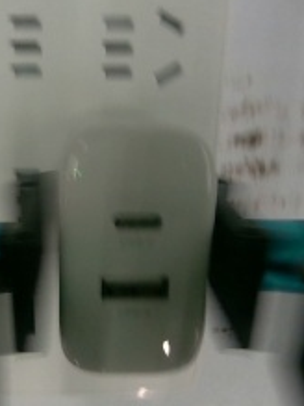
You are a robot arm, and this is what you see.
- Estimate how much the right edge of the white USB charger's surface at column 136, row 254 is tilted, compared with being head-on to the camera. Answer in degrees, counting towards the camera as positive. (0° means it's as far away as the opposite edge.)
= -7
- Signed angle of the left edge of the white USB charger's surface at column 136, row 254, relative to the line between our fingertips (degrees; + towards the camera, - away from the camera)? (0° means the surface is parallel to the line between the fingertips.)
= -2
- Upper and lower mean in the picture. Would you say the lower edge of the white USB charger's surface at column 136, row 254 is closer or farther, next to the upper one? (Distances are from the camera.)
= Farther
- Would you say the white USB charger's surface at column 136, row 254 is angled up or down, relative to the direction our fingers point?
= Up
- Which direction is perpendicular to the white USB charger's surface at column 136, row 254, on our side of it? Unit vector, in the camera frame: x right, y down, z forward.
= [0.15, 0.16, -0.98]
